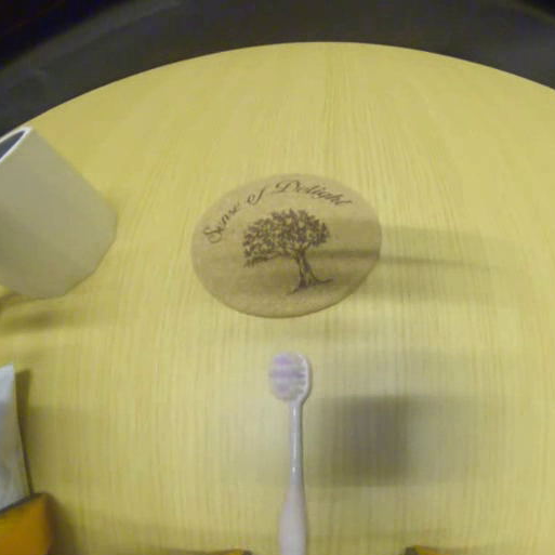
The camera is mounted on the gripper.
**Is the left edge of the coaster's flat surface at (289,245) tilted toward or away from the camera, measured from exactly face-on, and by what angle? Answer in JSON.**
{"direction": "away", "degrees": 7}

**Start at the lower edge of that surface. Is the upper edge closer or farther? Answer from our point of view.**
Farther

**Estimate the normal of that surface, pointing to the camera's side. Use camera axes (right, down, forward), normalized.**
(-0.13, -0.44, -0.89)

